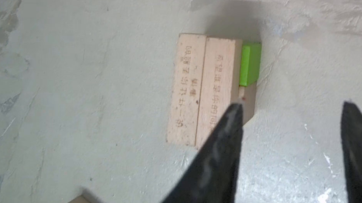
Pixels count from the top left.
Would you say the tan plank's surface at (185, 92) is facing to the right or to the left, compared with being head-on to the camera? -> to the left
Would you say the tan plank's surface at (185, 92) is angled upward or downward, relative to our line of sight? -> downward
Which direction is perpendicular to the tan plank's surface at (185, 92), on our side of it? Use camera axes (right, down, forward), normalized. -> x=-0.55, y=0.18, z=-0.81
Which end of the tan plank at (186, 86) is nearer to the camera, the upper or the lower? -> the upper end
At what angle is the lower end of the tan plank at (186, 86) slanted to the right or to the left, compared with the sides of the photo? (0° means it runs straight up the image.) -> 5° to the left
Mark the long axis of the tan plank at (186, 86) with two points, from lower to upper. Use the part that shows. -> (181, 147) and (191, 33)
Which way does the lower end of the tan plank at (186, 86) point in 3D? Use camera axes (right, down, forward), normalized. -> x=-0.02, y=0.97, z=0.23
